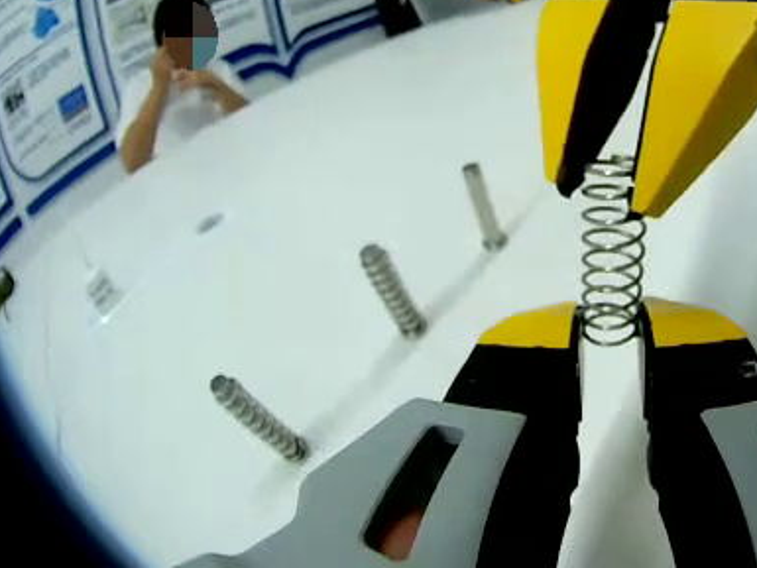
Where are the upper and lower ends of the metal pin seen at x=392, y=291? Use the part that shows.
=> x=367, y=245 and x=418, y=336
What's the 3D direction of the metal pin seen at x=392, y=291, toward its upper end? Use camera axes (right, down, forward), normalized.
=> (-0.38, -0.70, -0.60)
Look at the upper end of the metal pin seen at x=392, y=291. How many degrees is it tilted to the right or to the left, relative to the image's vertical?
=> 29° left
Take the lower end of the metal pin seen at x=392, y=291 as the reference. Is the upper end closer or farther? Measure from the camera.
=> Closer
